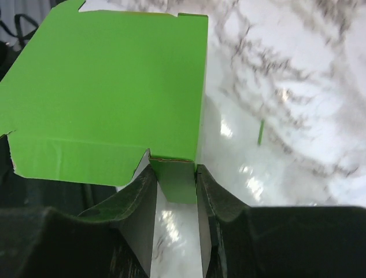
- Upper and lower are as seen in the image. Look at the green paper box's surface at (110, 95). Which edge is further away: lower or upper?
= Upper
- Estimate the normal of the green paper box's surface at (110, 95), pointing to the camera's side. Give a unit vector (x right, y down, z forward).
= [0.00, -0.49, -0.87]
